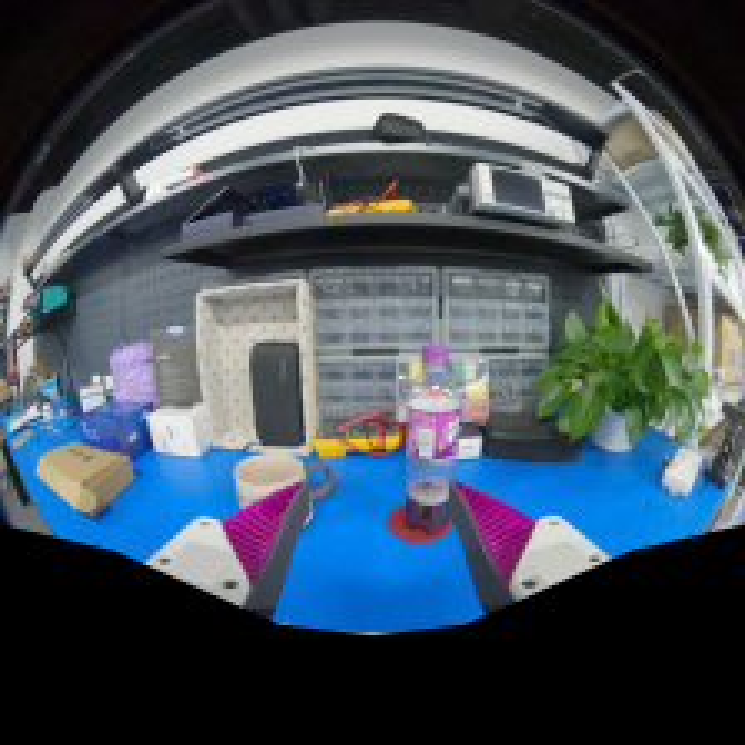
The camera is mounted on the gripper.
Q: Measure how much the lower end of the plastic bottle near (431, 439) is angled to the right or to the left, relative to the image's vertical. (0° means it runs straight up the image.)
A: 4° left
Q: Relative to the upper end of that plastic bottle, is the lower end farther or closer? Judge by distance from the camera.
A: farther
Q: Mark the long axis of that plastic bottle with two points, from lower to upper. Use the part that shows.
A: (422, 530) and (436, 347)
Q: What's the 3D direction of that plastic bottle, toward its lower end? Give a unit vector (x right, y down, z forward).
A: [-0.01, 0.99, 0.17]
